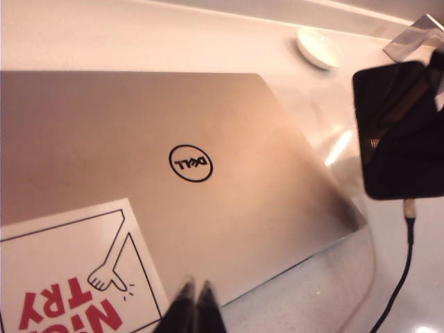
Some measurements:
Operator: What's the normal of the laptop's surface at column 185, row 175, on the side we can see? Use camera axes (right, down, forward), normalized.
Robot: x=0.41, y=-0.56, z=-0.72
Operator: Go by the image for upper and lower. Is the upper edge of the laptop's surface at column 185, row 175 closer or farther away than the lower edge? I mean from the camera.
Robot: Farther away
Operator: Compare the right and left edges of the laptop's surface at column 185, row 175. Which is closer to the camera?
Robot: The left edge
